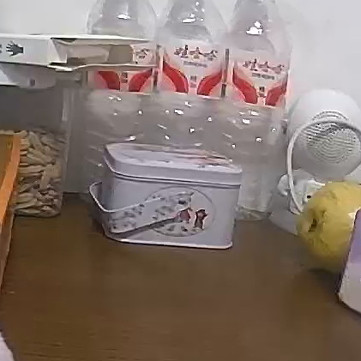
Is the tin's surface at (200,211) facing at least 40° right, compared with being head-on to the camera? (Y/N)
N
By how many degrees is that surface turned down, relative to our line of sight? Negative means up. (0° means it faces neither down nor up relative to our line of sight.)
15
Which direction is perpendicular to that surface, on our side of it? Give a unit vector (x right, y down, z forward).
[0.29, 0.20, -0.94]
